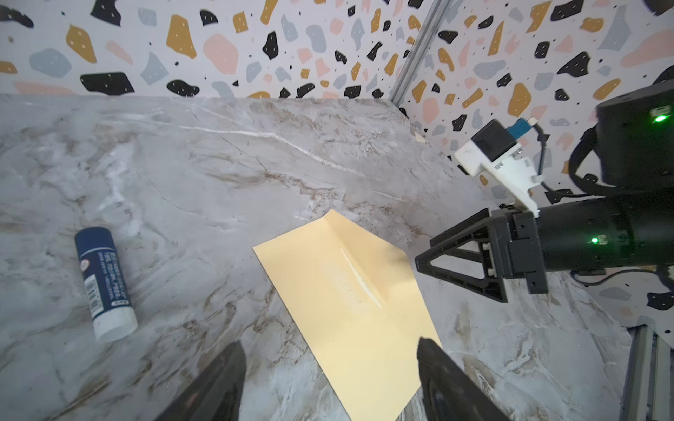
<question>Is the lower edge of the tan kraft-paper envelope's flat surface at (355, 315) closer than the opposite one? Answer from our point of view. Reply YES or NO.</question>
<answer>YES</answer>
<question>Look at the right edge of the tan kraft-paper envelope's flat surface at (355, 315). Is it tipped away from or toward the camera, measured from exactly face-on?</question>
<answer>away</answer>
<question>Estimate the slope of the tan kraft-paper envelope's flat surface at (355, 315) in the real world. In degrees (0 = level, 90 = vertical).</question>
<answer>0°</answer>
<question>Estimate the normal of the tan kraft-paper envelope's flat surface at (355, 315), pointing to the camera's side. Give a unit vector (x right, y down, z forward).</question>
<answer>x=0.32, y=-0.64, z=-0.70</answer>
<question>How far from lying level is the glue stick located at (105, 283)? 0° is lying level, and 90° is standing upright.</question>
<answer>1°</answer>
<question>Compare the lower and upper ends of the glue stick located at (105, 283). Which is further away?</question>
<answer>upper</answer>
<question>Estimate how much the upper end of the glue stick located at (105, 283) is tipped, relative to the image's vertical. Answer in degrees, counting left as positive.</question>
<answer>13</answer>
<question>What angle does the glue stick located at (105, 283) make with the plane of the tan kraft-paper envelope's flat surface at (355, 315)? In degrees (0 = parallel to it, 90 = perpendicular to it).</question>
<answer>1°</answer>
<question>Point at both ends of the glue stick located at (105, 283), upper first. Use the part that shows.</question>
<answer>(91, 227) and (118, 339)</answer>
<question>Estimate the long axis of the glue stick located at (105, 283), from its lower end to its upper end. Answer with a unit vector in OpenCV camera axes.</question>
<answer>x=-0.57, y=-0.73, z=0.38</answer>
